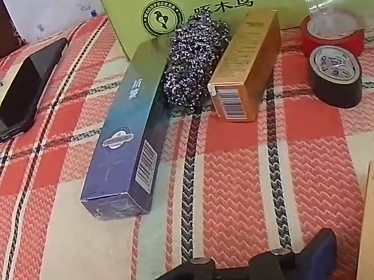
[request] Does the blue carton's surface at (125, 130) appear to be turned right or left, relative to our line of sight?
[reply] left
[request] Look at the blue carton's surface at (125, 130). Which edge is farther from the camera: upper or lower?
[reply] upper
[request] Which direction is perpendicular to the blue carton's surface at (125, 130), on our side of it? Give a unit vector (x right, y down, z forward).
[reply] (-0.40, -0.63, -0.66)
